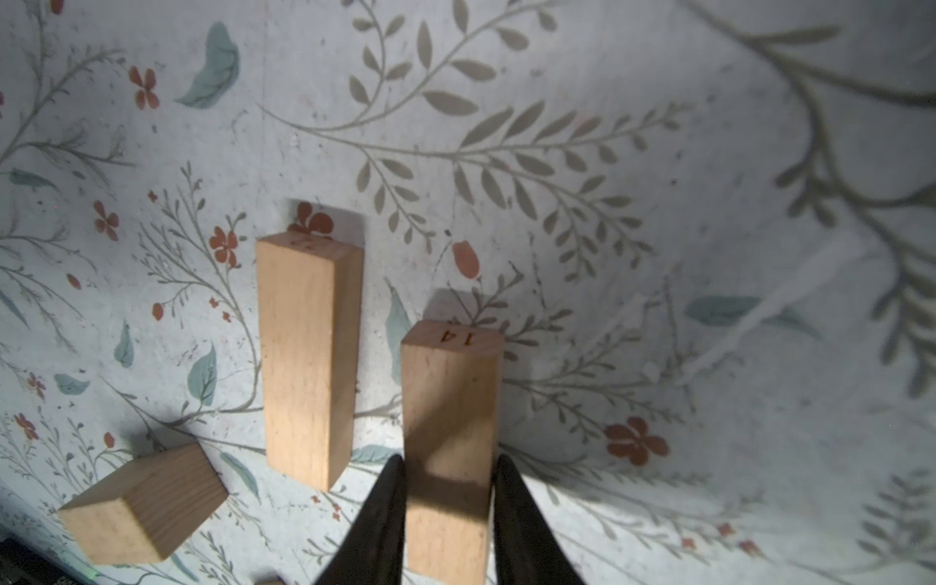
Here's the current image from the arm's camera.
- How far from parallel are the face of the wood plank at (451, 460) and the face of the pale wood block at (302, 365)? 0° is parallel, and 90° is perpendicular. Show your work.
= Normal (right, down, forward): [-0.18, 0.31, -0.93]
Other normal: [-0.26, 0.30, -0.92]
Result: 4°
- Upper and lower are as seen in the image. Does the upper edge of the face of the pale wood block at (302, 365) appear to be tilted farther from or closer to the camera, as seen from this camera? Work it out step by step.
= Normal (right, down, forward): [-0.26, 0.30, -0.92]
Result: Closer
